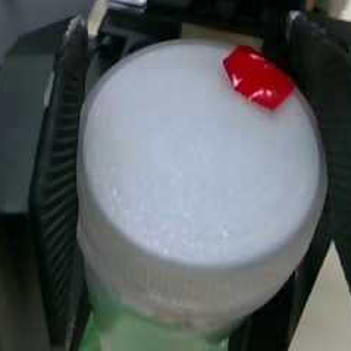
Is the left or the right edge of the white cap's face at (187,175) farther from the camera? Right.
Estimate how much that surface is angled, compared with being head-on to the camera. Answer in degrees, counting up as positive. 25
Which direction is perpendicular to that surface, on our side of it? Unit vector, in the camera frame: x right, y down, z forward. [0.12, -0.42, -0.90]
